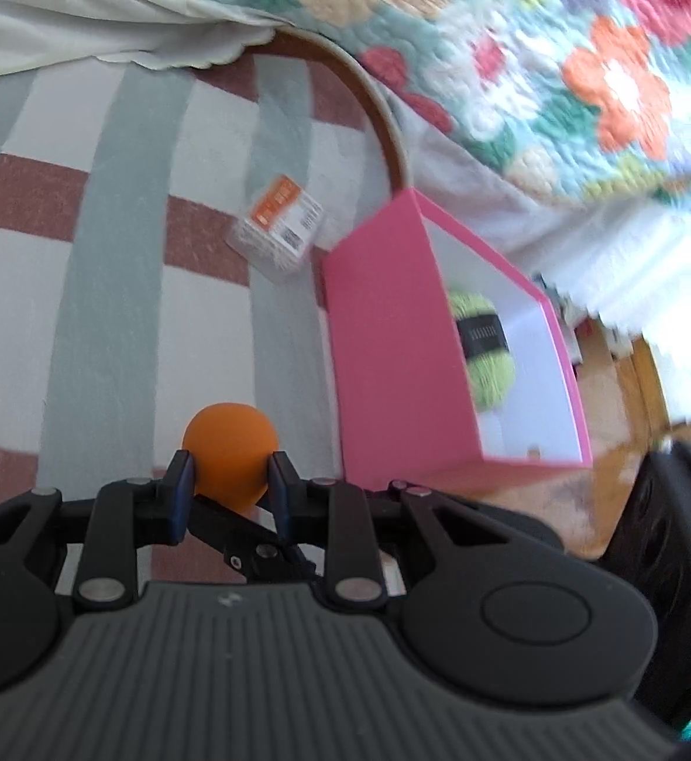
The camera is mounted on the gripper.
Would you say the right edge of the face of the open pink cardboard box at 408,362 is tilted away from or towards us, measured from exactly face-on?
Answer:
towards
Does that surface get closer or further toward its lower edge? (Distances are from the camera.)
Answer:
closer
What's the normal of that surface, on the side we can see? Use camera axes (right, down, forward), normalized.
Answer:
(-0.74, -0.16, -0.65)
